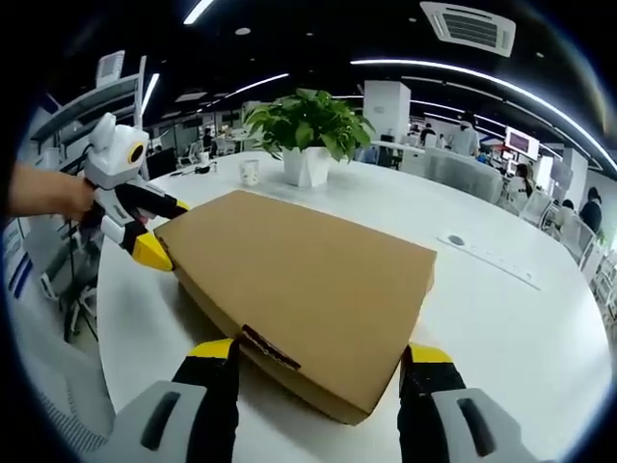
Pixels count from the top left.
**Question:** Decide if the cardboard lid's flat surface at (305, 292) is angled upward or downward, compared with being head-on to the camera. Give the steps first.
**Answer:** Normal (right, down, forward): [-0.02, -0.87, -0.50]
Result: Up

